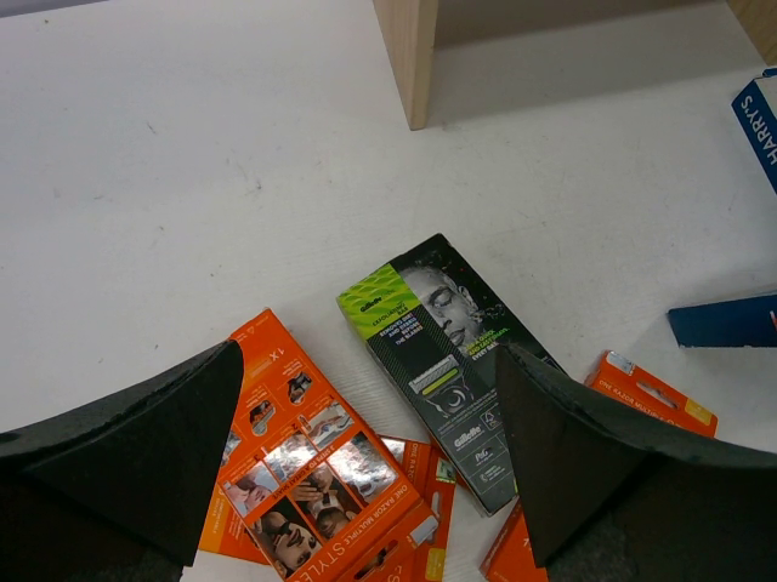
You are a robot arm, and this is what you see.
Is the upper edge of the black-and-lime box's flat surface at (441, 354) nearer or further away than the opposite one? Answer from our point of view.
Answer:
Further away
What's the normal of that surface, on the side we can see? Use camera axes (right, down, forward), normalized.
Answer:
(-0.09, -0.45, -0.89)
